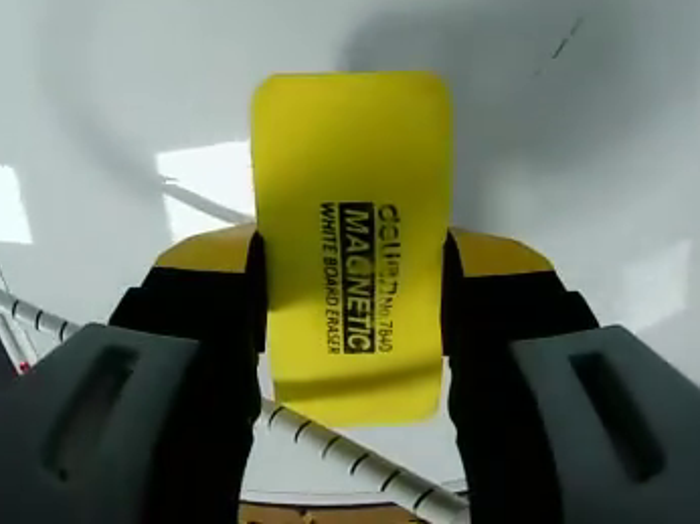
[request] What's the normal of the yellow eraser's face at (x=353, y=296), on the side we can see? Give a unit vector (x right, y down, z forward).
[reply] (-0.01, 0.36, -0.93)
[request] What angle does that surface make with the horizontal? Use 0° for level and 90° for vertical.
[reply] 5 degrees.
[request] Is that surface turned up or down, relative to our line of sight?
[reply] Down.
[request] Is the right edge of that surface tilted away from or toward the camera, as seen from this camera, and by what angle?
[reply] 0 degrees.
